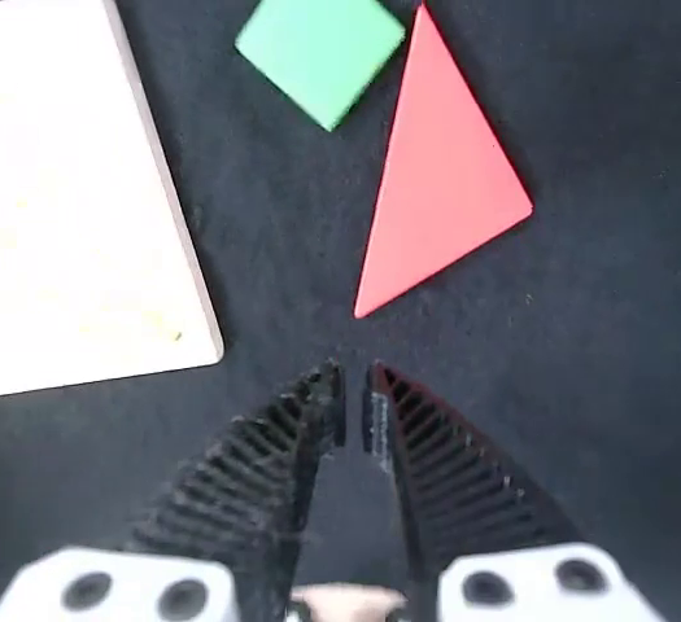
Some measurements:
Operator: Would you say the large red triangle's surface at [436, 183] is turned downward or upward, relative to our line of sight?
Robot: down
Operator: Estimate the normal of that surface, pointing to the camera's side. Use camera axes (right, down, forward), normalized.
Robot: [-0.12, 0.42, -0.90]
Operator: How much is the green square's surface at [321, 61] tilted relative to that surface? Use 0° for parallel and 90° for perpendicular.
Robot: 3°
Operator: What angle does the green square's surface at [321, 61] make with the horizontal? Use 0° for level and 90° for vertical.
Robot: 2°
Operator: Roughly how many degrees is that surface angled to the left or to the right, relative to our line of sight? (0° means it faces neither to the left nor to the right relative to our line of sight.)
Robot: 8° left
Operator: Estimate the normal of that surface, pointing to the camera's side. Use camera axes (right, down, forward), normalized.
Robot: [-0.11, 0.38, -0.92]
